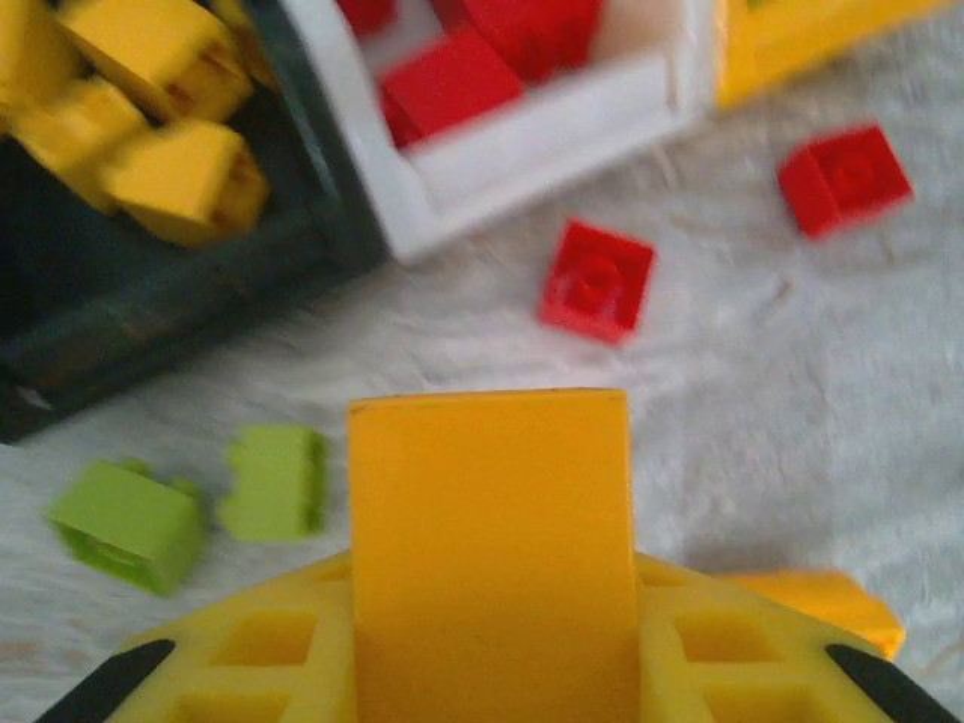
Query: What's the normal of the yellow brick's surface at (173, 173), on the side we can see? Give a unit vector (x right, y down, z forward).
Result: x=0.03, y=-0.18, z=-0.98
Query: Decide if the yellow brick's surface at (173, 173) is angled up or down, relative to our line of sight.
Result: up
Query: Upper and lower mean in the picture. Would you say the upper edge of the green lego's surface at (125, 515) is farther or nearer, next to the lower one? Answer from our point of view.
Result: farther
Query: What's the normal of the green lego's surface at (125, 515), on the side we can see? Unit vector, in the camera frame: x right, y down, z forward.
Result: x=0.23, y=-0.62, z=-0.75
